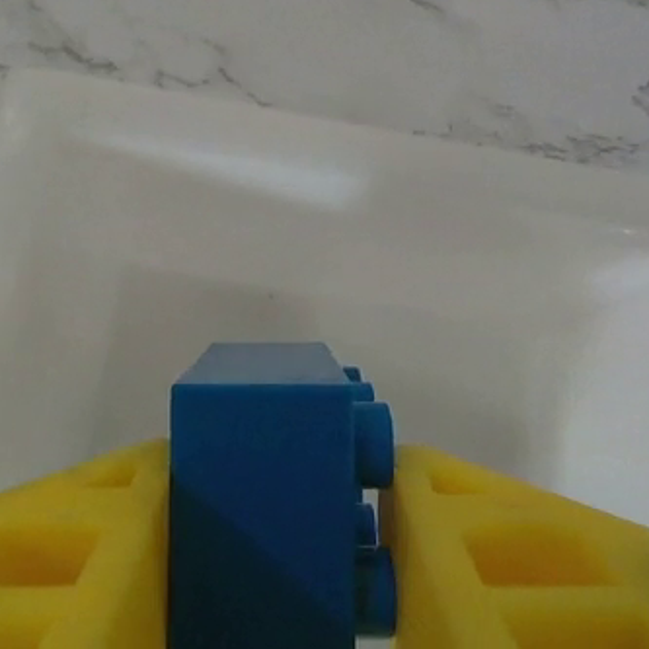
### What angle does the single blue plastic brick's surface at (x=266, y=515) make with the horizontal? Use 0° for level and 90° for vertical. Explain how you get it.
Normal (right, down, forward): (0.06, 0.04, -1.00)
Up: (0.12, -0.16, -0.98)
Result: 12°.

